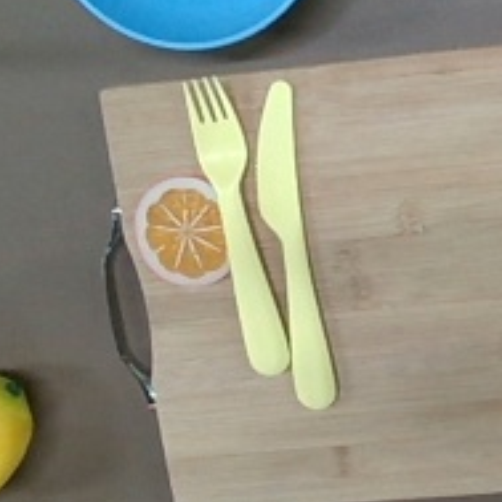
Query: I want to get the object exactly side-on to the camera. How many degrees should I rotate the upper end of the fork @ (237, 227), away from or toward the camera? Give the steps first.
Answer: Ends: upper (203, 78); lower (272, 375)
Axis, lower to upper (right, down, forward): x=-0.22, y=-0.96, z=-0.16
Result: turn it 8 degrees away from the camera
